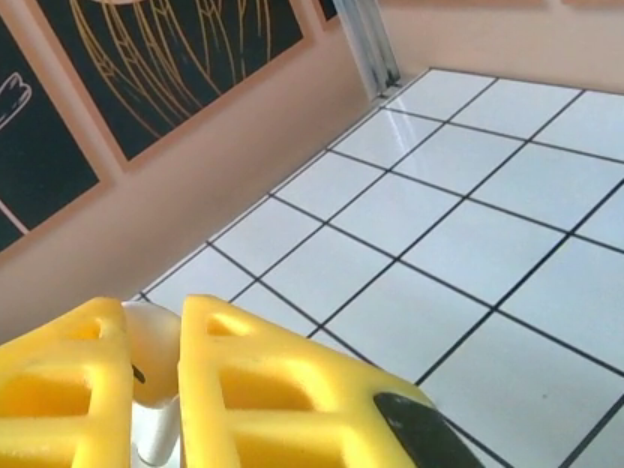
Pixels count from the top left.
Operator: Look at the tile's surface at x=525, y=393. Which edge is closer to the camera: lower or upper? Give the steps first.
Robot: Normal (right, down, forward): (-0.31, -0.72, -0.62)
Result: The lower edge
